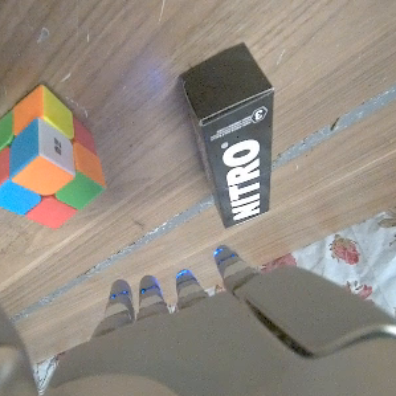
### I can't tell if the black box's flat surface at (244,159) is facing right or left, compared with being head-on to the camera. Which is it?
right

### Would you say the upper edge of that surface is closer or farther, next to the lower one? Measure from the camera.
closer

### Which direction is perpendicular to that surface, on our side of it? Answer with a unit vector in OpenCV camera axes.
(0.30, 0.79, -0.54)

